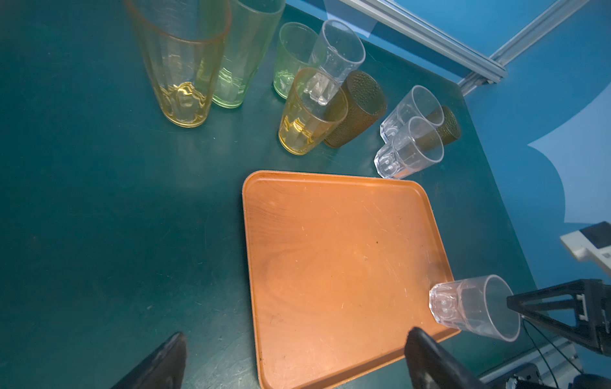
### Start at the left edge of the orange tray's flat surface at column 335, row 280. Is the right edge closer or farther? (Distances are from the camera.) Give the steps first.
Normal (right, down, forward): [0.44, -0.38, -0.82]
Result: Farther

